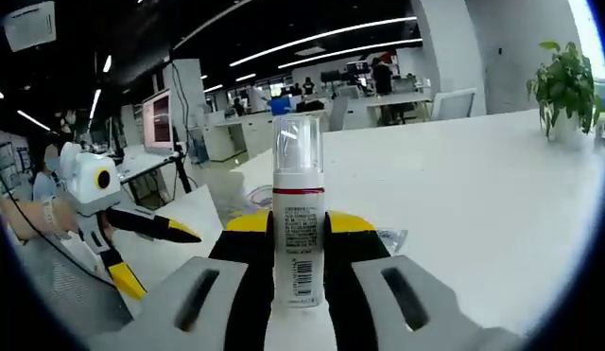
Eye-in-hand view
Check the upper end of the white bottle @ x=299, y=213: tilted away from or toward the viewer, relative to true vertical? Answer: Away.
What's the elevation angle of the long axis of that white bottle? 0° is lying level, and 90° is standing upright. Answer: 67°.
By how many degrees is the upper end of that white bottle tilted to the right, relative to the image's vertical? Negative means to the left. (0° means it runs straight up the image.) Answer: -1
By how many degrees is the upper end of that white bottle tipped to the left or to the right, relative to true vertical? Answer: Right by 12°.
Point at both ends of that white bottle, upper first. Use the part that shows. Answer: x=298, y=116 and x=301, y=307
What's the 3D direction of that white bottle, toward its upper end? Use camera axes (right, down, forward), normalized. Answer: x=-0.02, y=-1.00, z=-0.04
